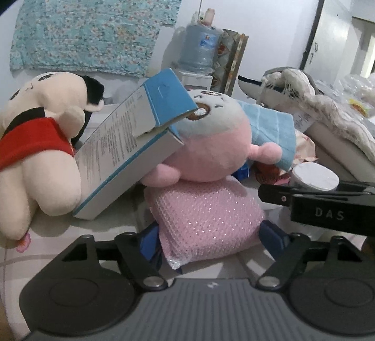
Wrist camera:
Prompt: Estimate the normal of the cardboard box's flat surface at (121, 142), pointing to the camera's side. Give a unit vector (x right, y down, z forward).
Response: [-0.46, -0.27, -0.85]

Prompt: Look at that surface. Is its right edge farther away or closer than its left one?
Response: closer

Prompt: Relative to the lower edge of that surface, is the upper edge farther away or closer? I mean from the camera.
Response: farther away

